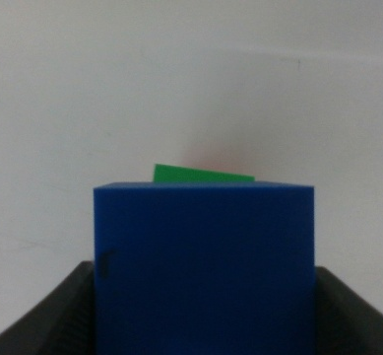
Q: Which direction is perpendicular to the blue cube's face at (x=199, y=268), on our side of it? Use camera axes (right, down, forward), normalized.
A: [0.10, -0.06, -0.99]
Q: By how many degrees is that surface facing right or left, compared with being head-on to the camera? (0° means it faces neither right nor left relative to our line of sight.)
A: right by 7°
